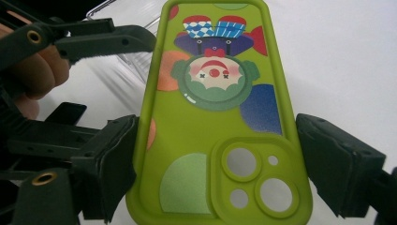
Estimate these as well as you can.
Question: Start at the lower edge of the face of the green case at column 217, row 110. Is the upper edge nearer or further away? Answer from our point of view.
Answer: Further away.

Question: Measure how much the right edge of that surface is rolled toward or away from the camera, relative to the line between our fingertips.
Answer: Toward by 3°.

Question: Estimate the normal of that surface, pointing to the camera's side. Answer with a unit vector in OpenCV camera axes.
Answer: x=-0.04, y=-0.46, z=-0.89

